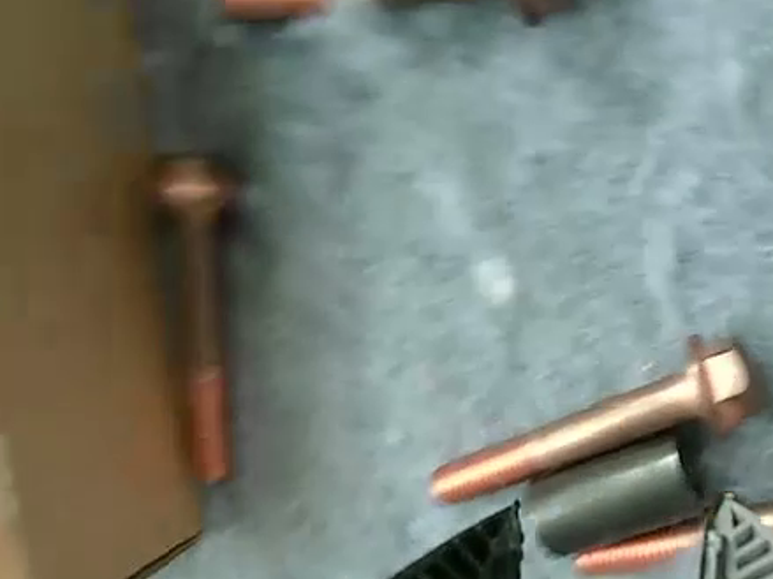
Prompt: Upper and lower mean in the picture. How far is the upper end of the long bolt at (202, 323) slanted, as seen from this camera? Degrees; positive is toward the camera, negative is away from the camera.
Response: 19

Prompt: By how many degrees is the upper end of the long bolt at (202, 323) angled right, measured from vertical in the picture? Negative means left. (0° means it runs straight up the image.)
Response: -3

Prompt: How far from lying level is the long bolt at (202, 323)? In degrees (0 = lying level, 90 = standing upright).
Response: 4°

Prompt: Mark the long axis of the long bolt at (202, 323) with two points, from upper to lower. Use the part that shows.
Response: (192, 157) and (211, 482)

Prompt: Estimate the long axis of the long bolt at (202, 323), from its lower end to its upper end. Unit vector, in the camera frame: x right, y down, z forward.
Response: x=0.05, y=-0.96, z=-0.27

